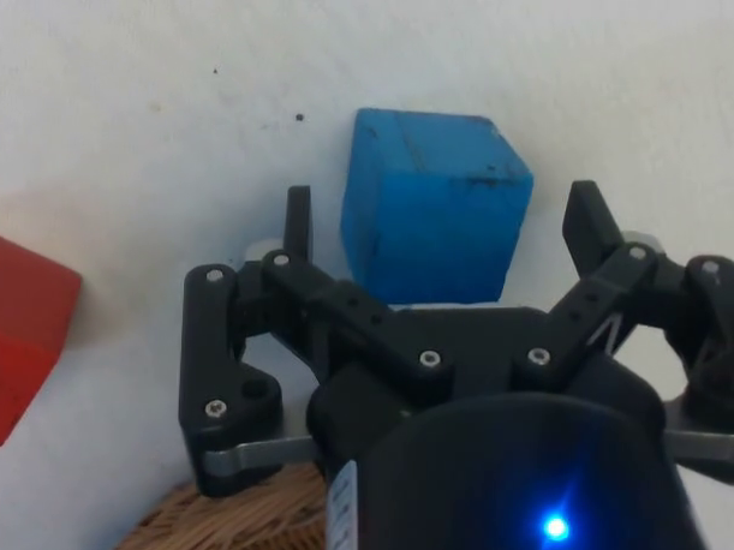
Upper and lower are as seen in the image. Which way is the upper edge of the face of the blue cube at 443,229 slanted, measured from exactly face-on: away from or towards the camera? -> Towards
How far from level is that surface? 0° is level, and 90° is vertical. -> 0 degrees
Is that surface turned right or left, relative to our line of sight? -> Right
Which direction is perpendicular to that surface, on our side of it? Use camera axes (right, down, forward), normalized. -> [0.17, 0.55, -0.82]
